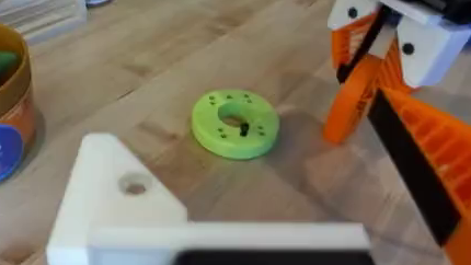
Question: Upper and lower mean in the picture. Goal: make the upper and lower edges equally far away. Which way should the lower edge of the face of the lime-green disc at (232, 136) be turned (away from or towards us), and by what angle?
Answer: Turn it 44 deg away from us

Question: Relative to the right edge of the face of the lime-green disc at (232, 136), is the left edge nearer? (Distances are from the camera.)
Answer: Yes

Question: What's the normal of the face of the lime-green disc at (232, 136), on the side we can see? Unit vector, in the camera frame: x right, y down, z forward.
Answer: (0.14, -0.70, -0.70)

